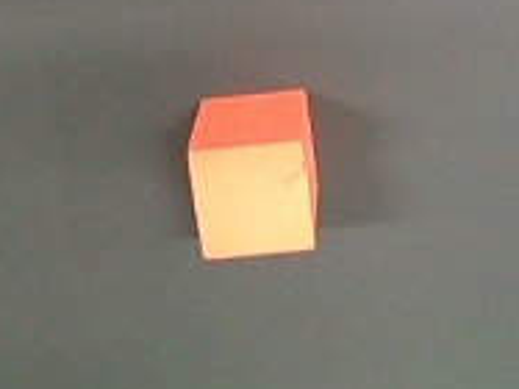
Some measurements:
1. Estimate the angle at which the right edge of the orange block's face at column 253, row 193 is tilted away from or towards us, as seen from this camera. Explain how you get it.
Normal (right, down, forward): [-0.05, 0.52, -0.86]
Result: 3° towards.
